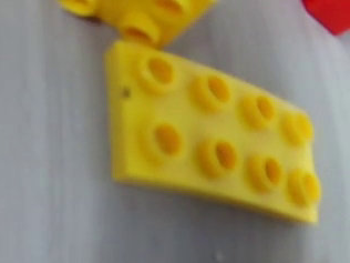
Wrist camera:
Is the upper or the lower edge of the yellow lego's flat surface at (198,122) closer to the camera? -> Lower.
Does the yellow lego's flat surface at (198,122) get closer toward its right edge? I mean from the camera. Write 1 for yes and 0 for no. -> 0
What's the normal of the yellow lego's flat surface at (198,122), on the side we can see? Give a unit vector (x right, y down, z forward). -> x=0.49, y=-0.23, z=-0.84
